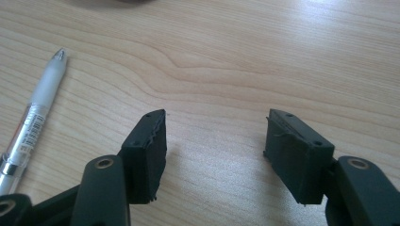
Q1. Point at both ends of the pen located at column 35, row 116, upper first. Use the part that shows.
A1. column 62, row 48 and column 1, row 195

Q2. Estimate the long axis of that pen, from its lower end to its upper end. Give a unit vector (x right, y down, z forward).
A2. x=-0.06, y=-0.86, z=0.51

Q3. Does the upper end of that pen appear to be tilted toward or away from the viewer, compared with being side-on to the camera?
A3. Away from the viewer

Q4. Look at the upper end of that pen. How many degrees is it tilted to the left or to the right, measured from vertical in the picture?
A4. To the right by 23°

